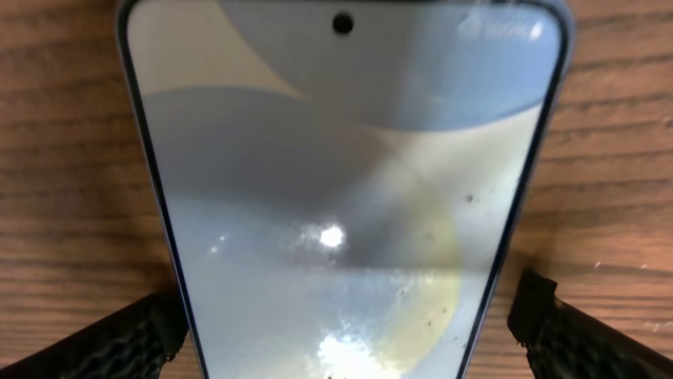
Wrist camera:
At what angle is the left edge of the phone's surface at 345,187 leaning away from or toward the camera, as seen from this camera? 0°.
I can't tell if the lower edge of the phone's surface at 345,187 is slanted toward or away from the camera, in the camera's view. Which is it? Away.
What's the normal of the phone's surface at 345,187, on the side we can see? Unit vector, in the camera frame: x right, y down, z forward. [-0.03, 0.47, -0.88]
